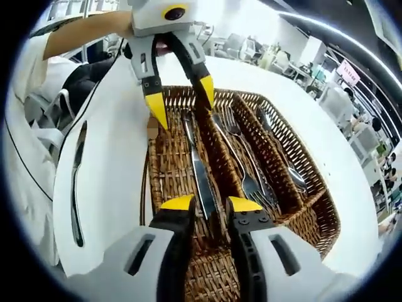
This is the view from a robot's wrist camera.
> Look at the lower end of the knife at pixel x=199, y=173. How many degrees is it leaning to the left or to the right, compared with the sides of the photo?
15 deg to the right
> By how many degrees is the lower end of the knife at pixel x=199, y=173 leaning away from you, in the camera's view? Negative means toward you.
-30
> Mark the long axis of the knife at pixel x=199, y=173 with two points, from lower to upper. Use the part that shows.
x=217, y=235 and x=184, y=110
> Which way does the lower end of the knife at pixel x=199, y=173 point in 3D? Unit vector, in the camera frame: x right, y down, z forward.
(0.23, 0.81, -0.53)
